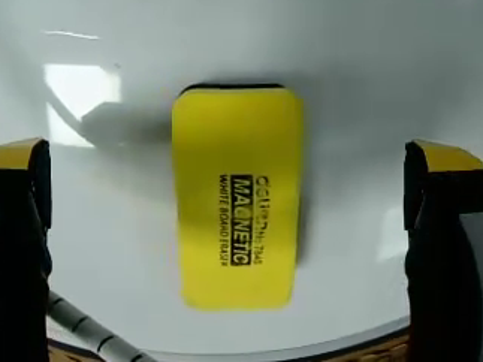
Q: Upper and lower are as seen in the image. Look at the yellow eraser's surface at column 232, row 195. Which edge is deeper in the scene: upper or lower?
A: lower
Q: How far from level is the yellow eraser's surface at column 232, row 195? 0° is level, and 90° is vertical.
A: 2 degrees
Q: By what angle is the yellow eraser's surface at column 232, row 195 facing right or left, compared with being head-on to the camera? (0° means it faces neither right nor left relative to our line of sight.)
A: right by 2 degrees
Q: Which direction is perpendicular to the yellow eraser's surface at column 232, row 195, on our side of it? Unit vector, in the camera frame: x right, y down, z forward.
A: (0.06, 0.38, -0.93)
